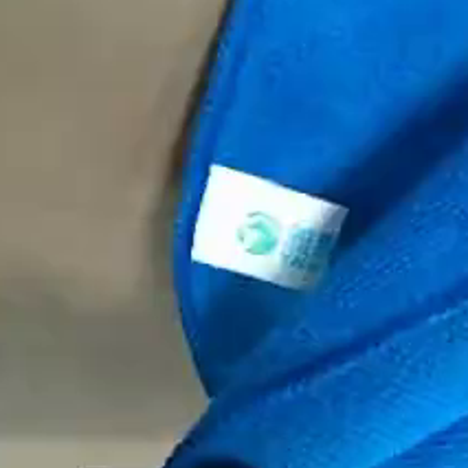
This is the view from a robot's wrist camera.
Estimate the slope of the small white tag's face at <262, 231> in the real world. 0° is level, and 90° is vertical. 8 deg
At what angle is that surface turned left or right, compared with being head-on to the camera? 21 deg right
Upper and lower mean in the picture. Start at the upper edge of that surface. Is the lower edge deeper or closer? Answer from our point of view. Deeper
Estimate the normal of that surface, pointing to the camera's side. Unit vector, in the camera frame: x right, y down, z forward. [0.30, 0.40, -0.87]
